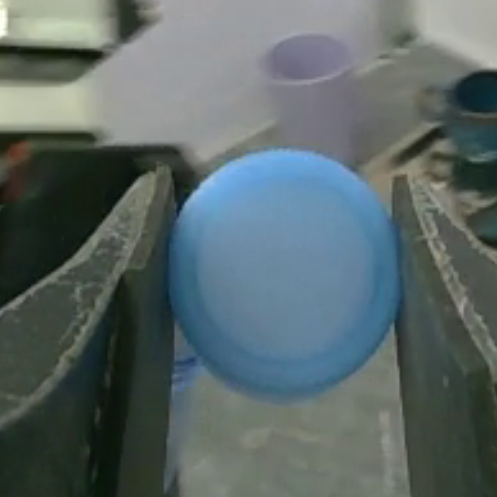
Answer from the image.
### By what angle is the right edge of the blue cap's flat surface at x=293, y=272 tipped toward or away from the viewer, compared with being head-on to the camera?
away by 5 deg

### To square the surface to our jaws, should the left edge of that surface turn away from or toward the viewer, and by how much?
turn it away from the viewer by 5 deg

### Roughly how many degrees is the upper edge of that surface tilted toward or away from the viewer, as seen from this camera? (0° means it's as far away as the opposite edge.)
away by 10 deg

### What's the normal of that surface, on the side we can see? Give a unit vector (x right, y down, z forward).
[0.04, -0.19, -0.98]

